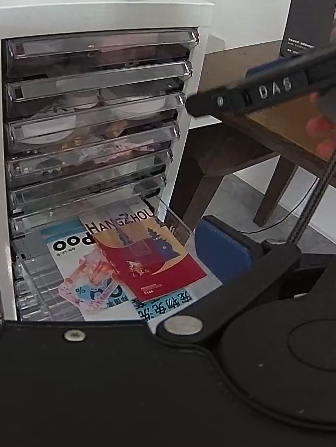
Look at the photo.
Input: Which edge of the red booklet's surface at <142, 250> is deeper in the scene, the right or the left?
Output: right
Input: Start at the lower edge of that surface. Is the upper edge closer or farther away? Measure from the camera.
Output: farther away
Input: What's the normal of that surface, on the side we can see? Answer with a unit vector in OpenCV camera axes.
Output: x=0.29, y=-0.70, z=-0.65
